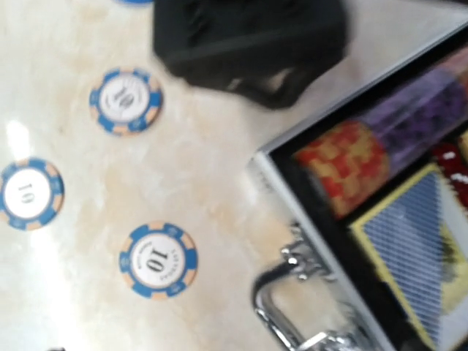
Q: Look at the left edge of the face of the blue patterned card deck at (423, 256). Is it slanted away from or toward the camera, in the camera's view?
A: Toward
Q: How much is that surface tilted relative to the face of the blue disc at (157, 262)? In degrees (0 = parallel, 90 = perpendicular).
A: 1°
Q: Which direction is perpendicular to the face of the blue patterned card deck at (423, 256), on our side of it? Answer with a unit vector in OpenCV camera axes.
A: [0.11, -0.22, -0.97]
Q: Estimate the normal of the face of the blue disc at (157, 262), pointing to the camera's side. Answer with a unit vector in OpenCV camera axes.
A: [0.11, -0.21, -0.97]
